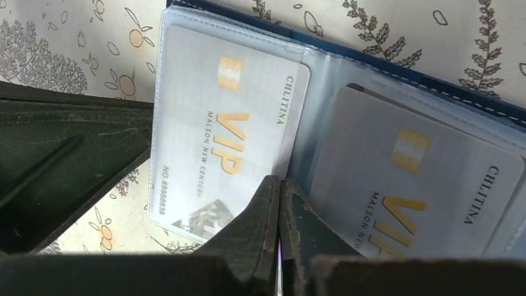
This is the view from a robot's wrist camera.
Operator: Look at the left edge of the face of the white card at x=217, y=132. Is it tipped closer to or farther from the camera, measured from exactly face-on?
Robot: Farther
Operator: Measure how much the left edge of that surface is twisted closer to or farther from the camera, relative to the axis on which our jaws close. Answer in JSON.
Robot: {"direction": "farther", "degrees": 22}
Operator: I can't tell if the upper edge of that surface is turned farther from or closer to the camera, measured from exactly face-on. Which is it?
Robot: Closer
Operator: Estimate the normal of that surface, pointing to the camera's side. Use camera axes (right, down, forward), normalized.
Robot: x=-0.42, y=0.32, z=-0.85
